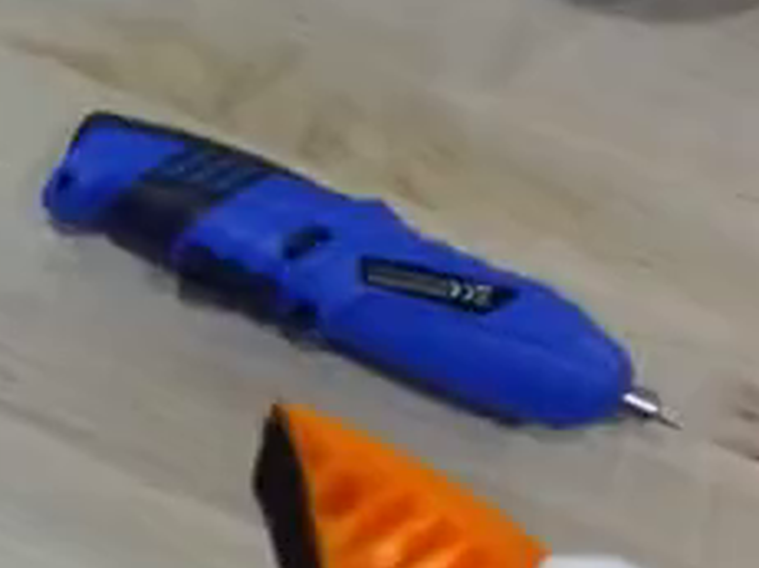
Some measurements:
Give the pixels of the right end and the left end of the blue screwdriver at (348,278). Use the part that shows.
(672,428) and (65,147)
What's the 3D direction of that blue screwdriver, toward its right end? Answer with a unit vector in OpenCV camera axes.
(0.89, 0.45, 0.11)
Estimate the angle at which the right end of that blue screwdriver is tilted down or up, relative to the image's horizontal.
Down by 25°.
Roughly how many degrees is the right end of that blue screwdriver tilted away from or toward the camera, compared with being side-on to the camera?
Away from the camera by 6°.
